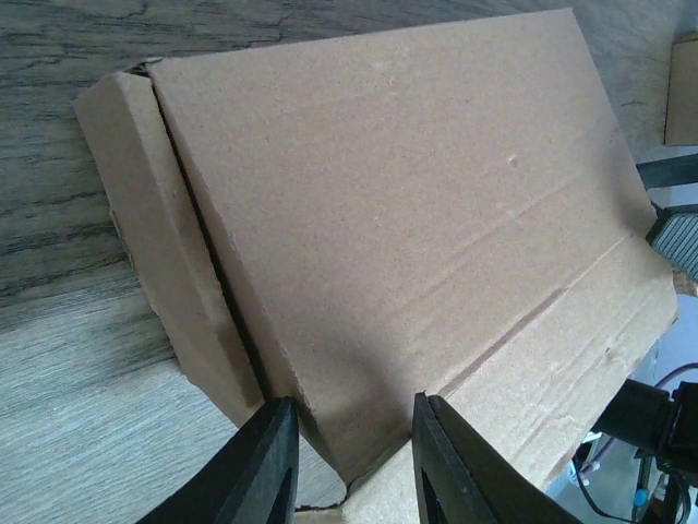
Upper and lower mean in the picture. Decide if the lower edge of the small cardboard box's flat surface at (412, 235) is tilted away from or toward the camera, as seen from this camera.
toward
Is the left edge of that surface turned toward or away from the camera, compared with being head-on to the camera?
toward
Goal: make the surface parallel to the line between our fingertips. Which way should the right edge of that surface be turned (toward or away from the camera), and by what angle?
turn it 33° toward the camera
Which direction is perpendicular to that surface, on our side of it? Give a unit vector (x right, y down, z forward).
[0.53, -0.14, -0.84]
